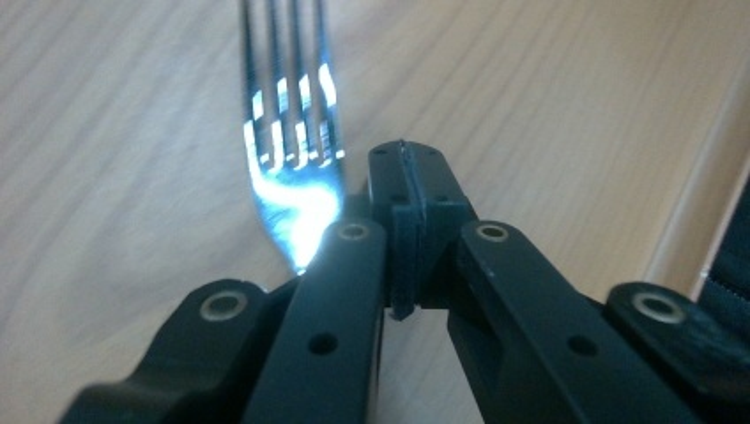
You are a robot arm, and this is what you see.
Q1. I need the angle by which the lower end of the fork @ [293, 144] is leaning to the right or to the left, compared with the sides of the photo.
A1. to the right by 5 deg

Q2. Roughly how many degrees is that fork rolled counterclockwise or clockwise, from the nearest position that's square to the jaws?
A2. counterclockwise by 6 deg

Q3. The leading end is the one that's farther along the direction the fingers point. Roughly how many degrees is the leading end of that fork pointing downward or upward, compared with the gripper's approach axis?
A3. upward by 72 deg

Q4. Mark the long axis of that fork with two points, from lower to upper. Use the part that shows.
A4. [305, 272] and [280, 0]

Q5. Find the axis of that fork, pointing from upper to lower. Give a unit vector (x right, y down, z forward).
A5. [0.10, 1.00, -0.01]

